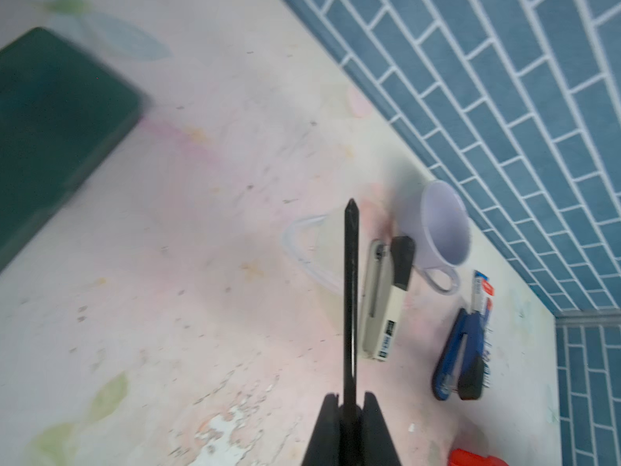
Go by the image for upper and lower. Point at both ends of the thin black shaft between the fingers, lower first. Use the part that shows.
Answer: (349, 423) and (351, 198)
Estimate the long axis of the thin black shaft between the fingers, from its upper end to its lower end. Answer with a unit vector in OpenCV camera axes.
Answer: [-0.03, 0.99, -0.13]
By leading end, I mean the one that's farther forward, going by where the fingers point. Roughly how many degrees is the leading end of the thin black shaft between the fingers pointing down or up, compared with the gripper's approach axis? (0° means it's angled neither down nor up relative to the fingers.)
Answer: Up by 58°
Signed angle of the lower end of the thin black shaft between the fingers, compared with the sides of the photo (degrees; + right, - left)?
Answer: -1
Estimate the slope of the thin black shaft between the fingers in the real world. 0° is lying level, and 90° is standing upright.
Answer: 8°
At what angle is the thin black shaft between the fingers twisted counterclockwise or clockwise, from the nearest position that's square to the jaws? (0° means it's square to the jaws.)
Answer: Clockwise by 1°
